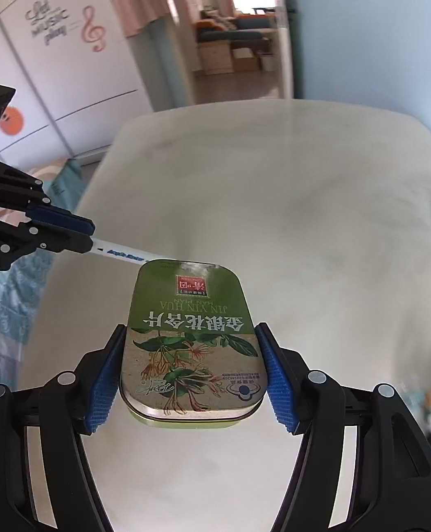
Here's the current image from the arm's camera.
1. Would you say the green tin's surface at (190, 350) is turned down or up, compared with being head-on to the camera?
up
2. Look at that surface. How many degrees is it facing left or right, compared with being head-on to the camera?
8° right
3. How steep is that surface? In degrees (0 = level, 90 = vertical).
28°
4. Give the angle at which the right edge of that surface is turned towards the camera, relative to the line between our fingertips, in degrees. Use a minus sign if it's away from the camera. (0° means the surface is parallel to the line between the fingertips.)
-7
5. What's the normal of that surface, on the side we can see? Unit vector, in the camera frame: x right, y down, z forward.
(0.18, -0.79, -0.59)
